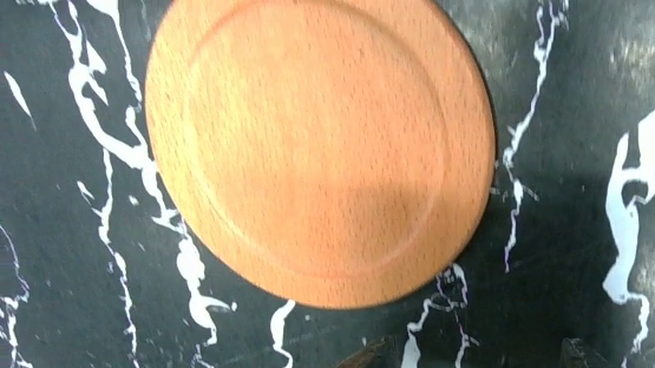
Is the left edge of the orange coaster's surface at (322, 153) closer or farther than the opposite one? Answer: Farther.
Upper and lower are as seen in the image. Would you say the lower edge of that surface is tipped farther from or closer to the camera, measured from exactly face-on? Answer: Farther from the camera.
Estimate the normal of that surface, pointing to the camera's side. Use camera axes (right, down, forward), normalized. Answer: [-0.38, 0.21, -0.90]
